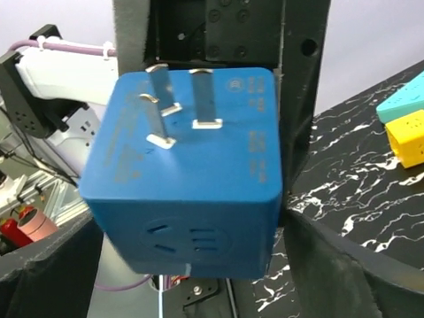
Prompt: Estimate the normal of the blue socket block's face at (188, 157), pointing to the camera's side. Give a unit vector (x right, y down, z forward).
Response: x=-0.06, y=-0.64, z=-0.77

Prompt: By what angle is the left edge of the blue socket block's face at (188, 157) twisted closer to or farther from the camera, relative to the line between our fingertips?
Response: 5° farther

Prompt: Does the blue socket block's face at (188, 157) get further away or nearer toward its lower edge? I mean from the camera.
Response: nearer

